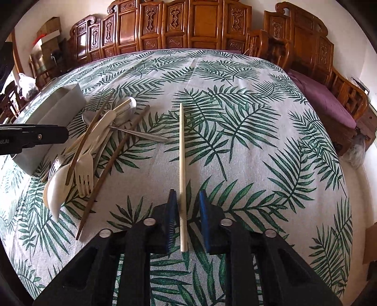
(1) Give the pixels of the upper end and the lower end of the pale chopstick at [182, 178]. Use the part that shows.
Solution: [181, 103] and [184, 252]
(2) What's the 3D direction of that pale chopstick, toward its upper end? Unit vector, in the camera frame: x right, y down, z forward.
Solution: x=-0.04, y=-0.80, z=0.60
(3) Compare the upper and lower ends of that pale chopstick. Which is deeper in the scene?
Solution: Upper.
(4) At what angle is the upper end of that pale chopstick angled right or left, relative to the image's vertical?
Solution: Left by 1 degree.
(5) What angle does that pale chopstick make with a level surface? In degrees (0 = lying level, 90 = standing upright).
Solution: 1 degree.
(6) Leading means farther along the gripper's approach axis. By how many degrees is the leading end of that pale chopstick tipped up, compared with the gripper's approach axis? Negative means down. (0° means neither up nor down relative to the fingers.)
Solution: 41
